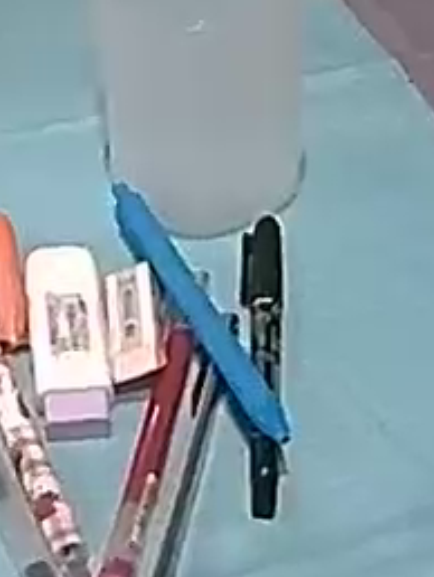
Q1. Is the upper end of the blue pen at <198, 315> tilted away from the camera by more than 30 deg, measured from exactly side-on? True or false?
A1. true

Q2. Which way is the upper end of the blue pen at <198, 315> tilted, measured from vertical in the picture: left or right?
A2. left

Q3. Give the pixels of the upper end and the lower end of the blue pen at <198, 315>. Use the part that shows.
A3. <114, 184> and <284, 443>

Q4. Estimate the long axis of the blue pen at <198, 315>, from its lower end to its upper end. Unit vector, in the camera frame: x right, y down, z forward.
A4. (-0.39, -0.59, 0.71)

